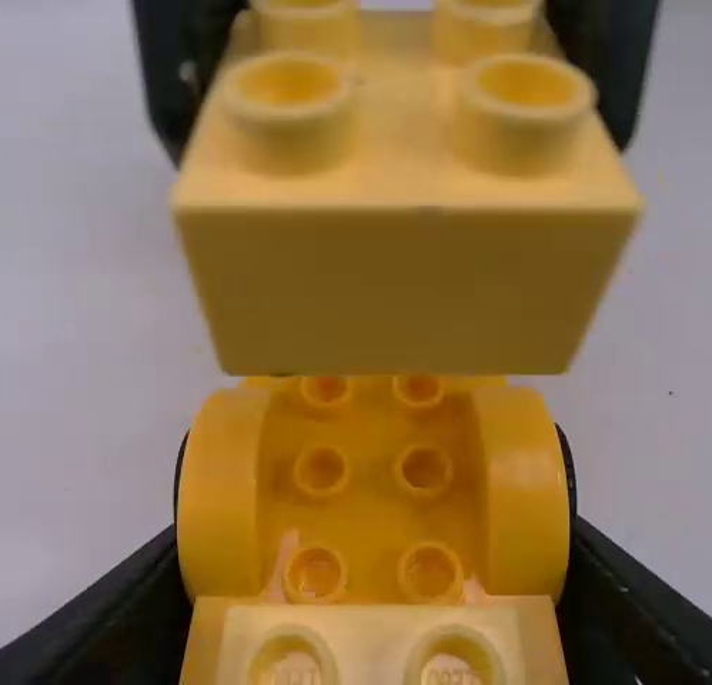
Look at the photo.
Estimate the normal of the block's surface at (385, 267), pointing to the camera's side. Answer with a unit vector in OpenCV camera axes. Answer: x=-0.02, y=0.76, z=-0.66
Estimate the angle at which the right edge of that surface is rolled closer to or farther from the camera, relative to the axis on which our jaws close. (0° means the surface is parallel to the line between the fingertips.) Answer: 0 deg.
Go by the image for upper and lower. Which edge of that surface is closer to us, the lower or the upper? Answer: Upper.
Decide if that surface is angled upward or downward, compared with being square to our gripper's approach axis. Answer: Down.
